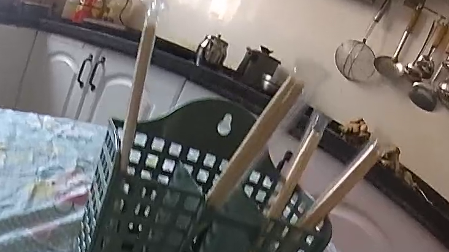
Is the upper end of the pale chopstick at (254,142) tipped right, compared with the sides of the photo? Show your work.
Ends: upper (297,79); lower (211,206)
Result: Yep.
